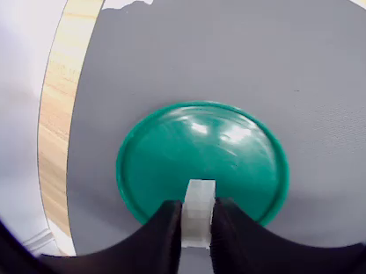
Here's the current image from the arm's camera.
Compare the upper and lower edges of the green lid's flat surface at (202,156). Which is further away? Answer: lower
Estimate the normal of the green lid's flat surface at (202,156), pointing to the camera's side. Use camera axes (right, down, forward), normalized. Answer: [-0.20, 0.17, -0.97]
